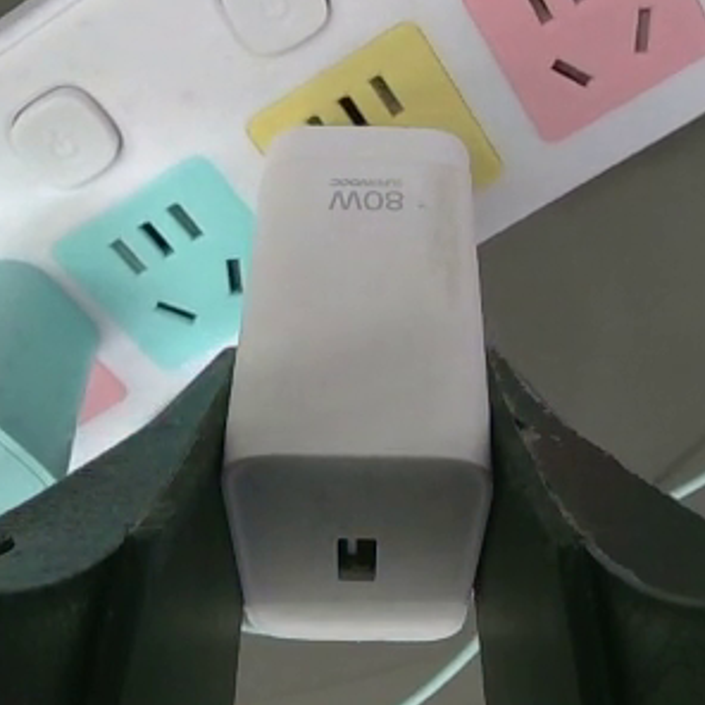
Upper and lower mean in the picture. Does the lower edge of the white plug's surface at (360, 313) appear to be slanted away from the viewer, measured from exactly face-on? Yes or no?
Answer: no
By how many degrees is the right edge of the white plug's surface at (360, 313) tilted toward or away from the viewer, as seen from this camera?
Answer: 2° away
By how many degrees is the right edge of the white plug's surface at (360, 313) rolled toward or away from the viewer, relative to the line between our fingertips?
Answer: 2° away
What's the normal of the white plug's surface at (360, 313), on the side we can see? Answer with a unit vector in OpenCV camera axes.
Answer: x=0.01, y=-0.58, z=-0.81
